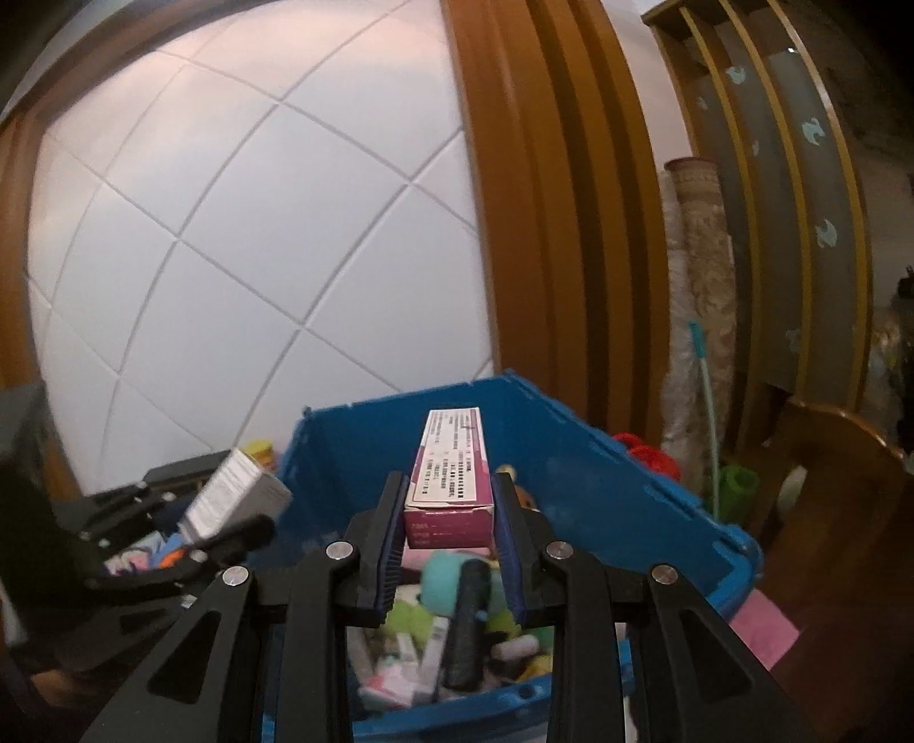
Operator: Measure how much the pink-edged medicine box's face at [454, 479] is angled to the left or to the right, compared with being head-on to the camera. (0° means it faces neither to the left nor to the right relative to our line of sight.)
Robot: 0°
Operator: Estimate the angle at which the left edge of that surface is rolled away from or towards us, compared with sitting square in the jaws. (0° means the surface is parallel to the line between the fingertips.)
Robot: away by 1°
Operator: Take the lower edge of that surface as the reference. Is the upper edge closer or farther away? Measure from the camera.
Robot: farther away
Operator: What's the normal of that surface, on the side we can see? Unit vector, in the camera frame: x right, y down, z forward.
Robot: x=0.00, y=-0.95, z=-0.31
